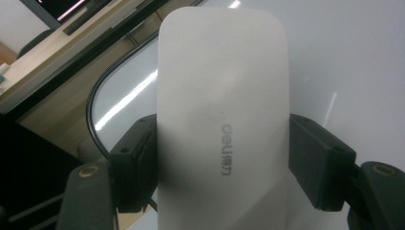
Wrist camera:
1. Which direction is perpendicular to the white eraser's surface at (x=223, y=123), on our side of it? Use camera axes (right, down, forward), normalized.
(0.03, -0.05, -1.00)
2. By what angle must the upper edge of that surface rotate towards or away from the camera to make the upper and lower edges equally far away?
turn it towards the camera by 1°
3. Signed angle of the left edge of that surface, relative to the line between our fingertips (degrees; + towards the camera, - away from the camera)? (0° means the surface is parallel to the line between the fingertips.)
2
